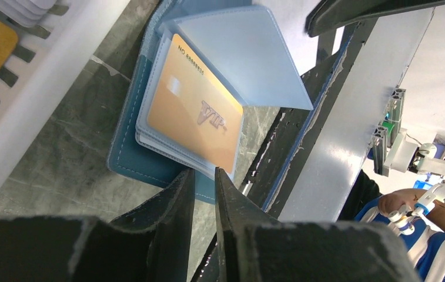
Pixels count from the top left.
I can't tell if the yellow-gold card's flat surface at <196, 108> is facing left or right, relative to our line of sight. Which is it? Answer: right
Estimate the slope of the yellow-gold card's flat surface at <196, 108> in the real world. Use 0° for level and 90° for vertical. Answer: 19 degrees
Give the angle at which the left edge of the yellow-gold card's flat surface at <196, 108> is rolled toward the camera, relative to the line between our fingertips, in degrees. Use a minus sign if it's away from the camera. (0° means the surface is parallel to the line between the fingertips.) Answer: 56
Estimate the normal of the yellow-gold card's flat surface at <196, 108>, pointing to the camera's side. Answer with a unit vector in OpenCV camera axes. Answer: x=0.84, y=0.02, z=-0.54
